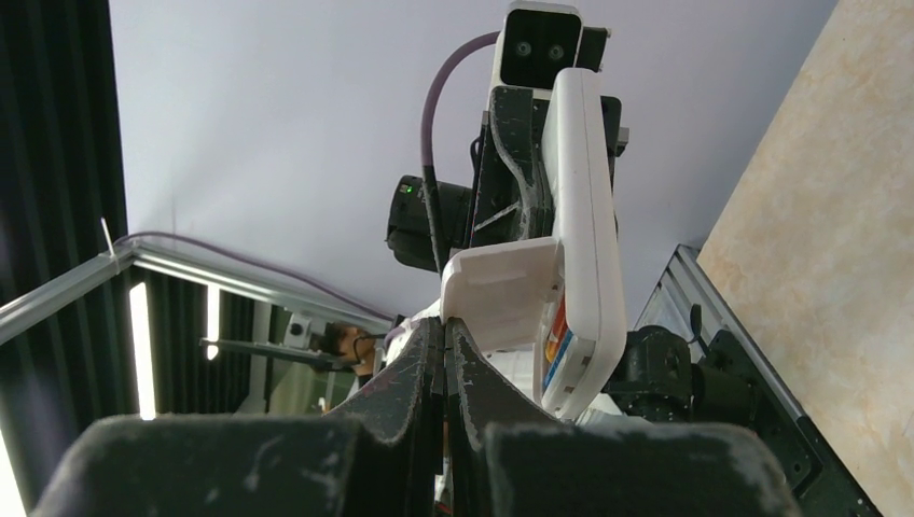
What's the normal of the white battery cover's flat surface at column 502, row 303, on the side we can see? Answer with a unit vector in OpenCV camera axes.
(0.10, 0.60, -0.80)
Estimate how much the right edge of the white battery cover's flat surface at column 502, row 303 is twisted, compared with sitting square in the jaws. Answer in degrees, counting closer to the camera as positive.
-6
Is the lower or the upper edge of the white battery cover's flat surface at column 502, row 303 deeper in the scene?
the lower edge
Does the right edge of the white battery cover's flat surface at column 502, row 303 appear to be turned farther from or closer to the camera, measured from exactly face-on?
farther from the camera
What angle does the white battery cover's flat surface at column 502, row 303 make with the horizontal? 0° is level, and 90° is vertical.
76 degrees
